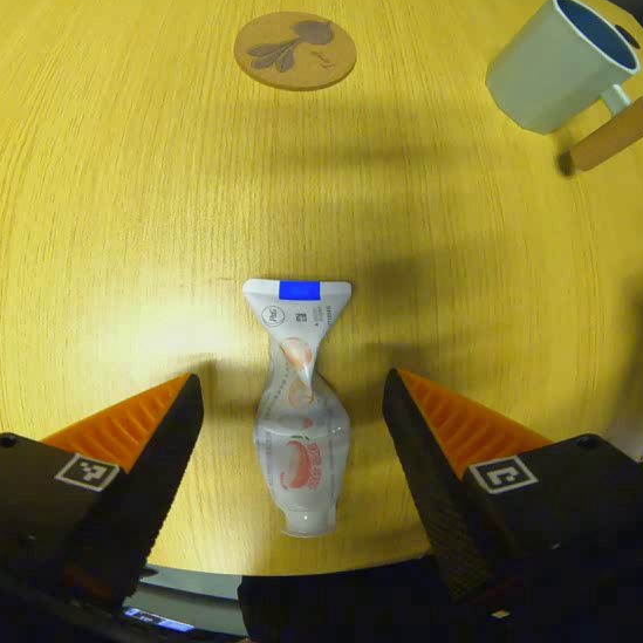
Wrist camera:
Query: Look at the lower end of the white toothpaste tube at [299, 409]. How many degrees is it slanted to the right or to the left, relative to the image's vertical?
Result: 3° to the right
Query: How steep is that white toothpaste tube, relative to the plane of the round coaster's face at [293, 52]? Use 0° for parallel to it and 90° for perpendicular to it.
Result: 0°
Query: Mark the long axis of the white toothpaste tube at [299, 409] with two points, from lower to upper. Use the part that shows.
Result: [306, 536] and [293, 279]
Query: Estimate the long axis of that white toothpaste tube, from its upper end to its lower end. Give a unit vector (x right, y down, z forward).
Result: [0.05, 1.00, 0.01]
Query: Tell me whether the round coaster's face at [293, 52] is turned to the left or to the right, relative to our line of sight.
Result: To the right
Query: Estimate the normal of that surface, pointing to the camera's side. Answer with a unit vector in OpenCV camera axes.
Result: [0.18, -0.01, -0.98]
